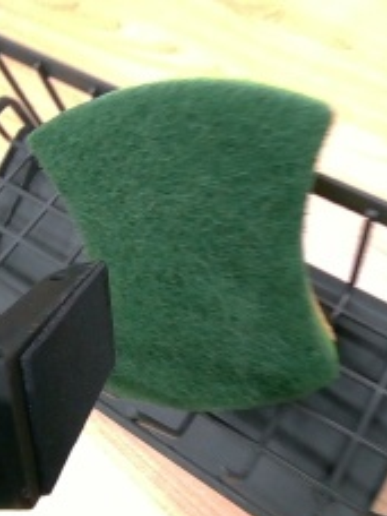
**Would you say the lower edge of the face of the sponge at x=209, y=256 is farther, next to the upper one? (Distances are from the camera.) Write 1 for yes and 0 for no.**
1

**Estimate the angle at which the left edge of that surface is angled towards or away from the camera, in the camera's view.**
7° away from the camera.

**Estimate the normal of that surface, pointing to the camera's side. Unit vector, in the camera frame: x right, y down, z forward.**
x=-0.15, y=0.39, z=-0.91

